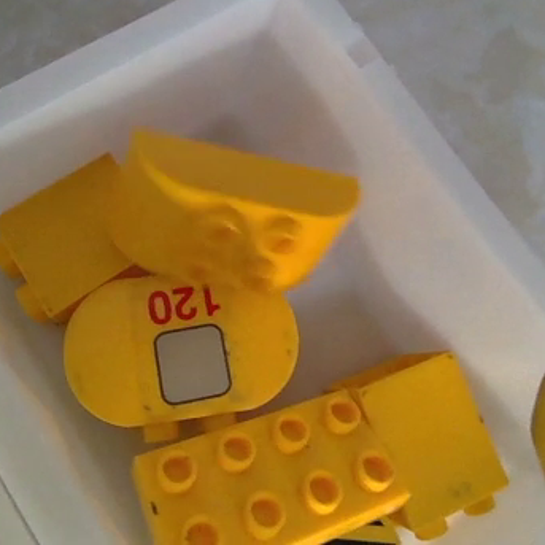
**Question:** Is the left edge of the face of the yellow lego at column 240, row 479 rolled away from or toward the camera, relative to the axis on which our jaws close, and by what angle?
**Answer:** 7 deg toward

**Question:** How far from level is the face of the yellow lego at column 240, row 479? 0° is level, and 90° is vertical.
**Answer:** 20 deg

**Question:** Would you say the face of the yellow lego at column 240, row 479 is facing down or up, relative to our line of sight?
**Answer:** Up

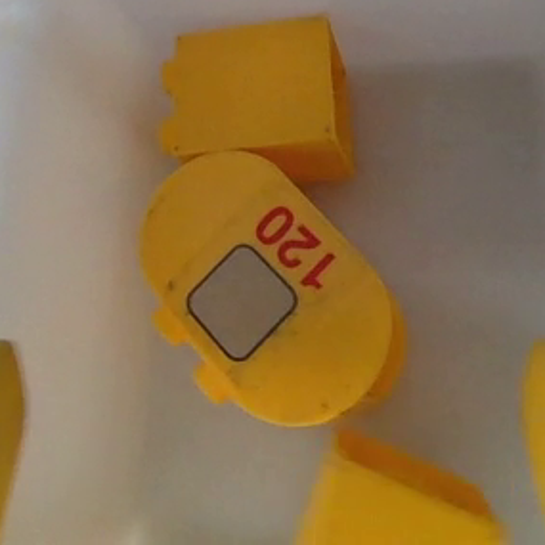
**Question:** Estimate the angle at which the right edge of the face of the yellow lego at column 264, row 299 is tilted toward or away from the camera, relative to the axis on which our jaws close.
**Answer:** 14 deg toward

